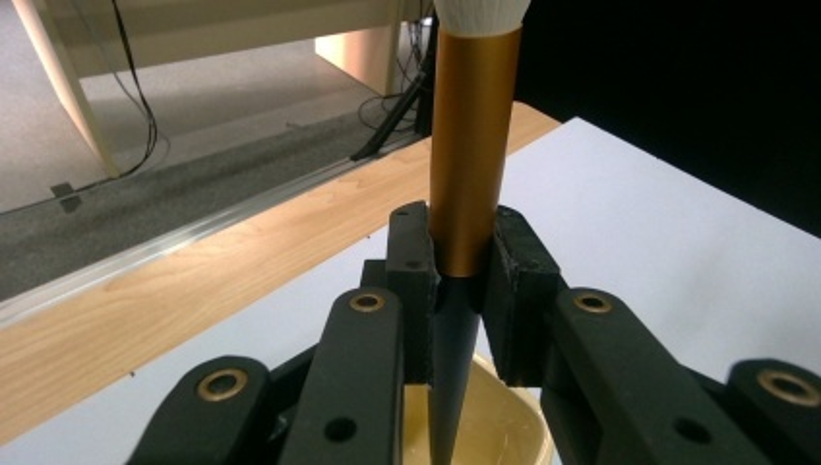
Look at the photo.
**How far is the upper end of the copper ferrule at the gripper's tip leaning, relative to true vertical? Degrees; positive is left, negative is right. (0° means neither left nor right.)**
8

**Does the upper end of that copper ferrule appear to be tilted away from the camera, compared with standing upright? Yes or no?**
Yes.

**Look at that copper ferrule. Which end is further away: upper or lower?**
The lower end.

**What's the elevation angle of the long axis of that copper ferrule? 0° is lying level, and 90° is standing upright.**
70 degrees.

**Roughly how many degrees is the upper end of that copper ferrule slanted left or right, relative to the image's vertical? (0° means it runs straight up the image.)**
5 degrees right.

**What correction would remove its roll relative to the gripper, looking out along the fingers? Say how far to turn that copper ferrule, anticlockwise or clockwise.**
Turn it 2 degrees anticlockwise.

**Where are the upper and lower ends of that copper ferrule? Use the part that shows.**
x=480, y=25 and x=456, y=276

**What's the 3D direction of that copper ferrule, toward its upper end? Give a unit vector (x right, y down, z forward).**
(0.03, -0.89, -0.45)

